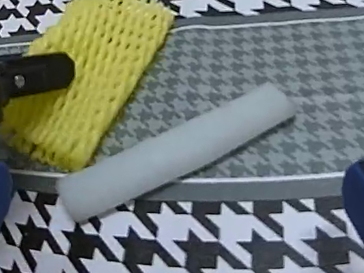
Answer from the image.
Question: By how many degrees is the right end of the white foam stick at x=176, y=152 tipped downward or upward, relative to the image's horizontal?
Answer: Up by 26 degrees

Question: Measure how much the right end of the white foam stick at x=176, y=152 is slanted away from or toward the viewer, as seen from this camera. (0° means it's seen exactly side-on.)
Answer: Away by 7 degrees

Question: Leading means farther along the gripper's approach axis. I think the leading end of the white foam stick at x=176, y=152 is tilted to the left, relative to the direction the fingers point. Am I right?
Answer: No

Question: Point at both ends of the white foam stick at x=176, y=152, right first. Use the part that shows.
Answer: x=288, y=94 and x=62, y=204

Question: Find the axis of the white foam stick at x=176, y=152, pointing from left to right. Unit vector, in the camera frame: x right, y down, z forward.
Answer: x=0.89, y=-0.44, z=0.14

